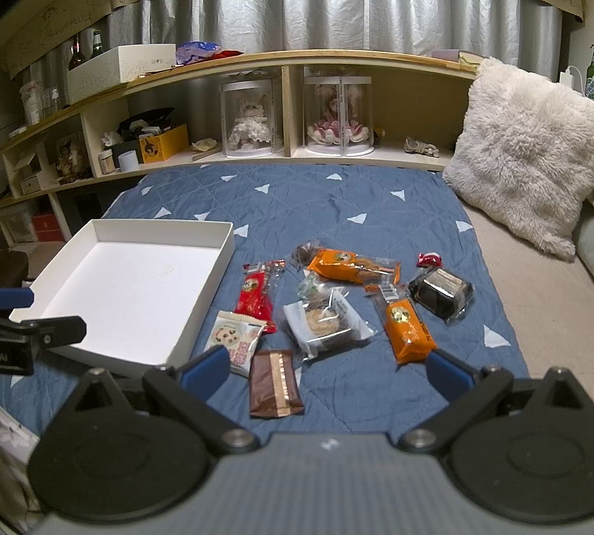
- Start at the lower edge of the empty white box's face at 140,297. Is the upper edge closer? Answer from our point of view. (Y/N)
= N
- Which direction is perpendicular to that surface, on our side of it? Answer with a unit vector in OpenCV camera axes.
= (-0.01, -0.77, -0.64)
